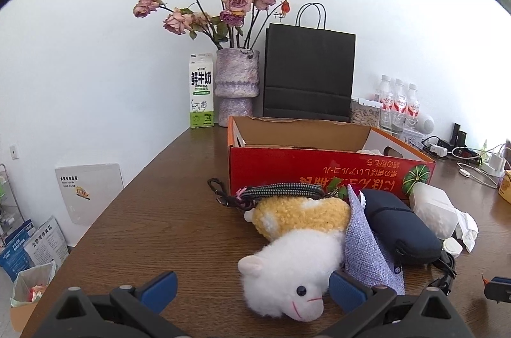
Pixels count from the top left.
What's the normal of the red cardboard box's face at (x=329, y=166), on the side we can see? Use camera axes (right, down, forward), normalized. [0.08, 0.42, -0.90]
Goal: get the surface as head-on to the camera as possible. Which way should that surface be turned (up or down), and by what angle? Turn it 26 degrees up.
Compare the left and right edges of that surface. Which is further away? The right edge.
